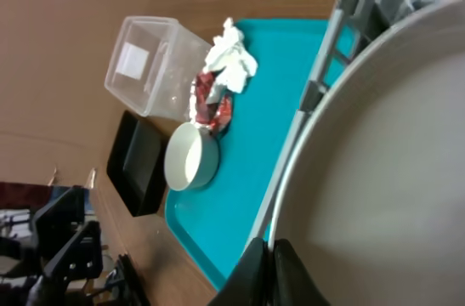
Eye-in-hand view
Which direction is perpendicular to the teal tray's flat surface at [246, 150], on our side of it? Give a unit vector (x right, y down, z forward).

x=-0.76, y=-0.17, z=-0.63

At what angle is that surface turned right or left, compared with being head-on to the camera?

left by 47°

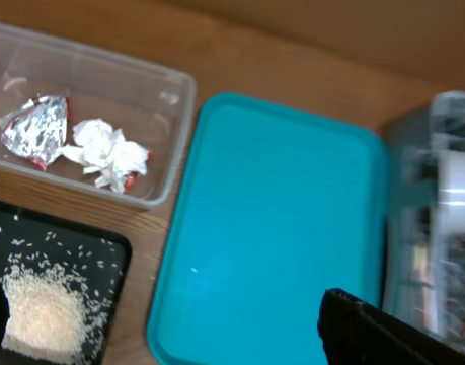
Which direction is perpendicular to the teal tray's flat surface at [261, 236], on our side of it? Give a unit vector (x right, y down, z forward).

x=0.25, y=-0.26, z=-0.93

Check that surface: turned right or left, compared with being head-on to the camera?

right

